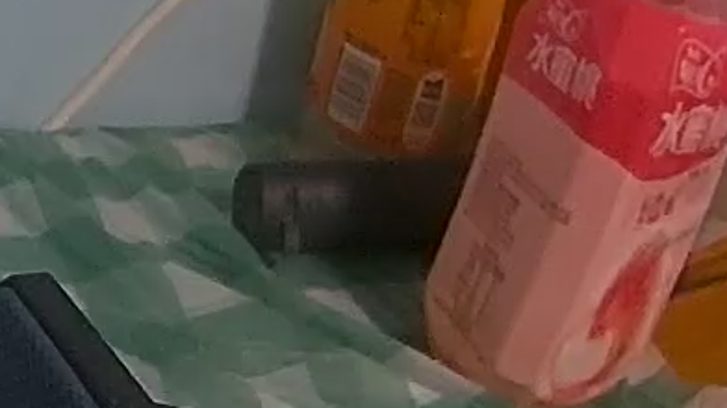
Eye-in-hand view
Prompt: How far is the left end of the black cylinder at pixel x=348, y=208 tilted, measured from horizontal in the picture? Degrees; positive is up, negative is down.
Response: -1

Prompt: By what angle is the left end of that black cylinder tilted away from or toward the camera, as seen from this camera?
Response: toward the camera by 33°

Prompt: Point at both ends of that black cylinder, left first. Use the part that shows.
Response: x=229, y=209 and x=466, y=205

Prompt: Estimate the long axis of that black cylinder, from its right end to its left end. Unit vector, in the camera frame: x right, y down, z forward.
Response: [-0.84, -0.01, -0.55]

